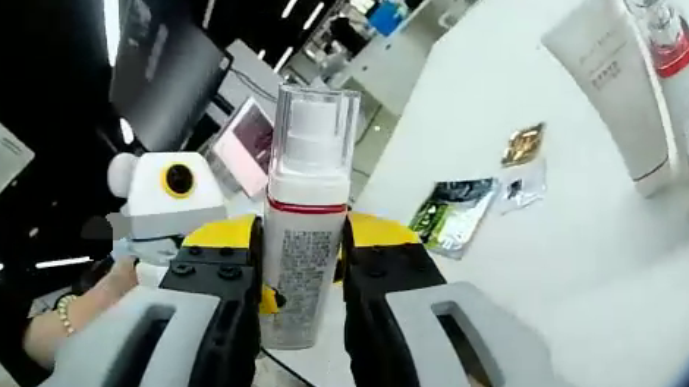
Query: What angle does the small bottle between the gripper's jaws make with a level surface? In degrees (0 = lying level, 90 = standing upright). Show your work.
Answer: Ends: upper column 316, row 88; lower column 294, row 350
Axis, lower to upper (right, down, forward): x=0.09, y=-0.92, z=-0.39
Up: x=-0.72, y=-0.61, z=-0.32
Result: 38 degrees
